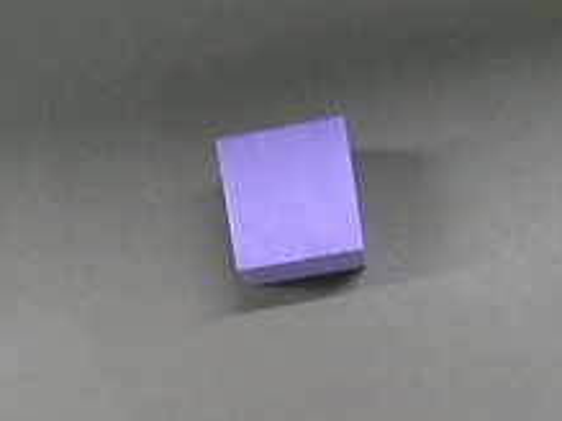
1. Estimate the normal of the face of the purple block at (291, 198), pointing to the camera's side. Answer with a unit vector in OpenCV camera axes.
(-0.15, -0.17, -0.97)
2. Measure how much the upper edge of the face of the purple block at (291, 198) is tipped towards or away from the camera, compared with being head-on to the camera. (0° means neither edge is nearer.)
away by 11 degrees
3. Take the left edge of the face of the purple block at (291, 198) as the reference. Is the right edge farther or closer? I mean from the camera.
closer
